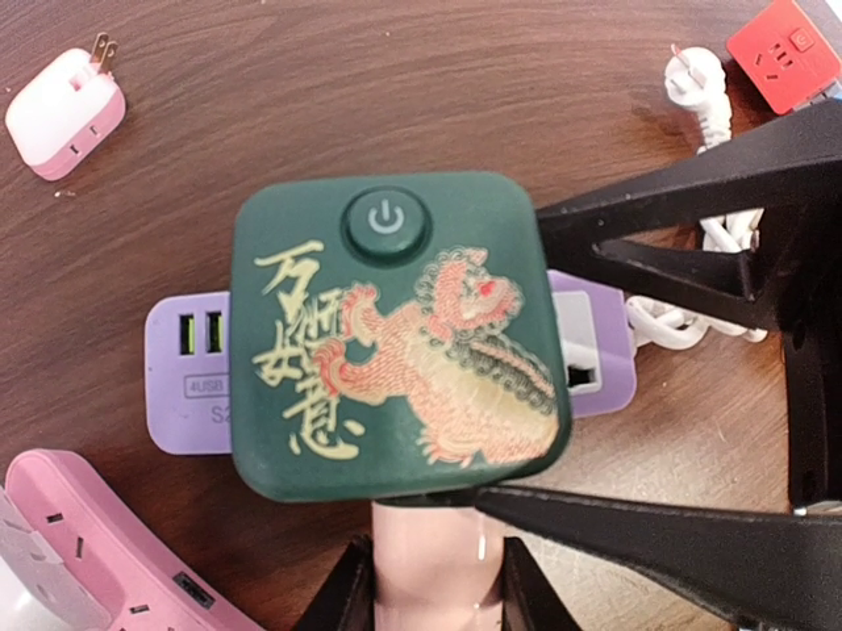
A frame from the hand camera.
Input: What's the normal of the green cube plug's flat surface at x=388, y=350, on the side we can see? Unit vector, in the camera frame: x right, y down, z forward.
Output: (0.09, -0.27, -0.96)
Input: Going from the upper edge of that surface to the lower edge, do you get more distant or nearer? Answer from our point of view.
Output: Nearer
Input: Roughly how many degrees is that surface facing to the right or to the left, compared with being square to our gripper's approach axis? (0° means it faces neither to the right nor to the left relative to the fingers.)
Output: Right by 9°
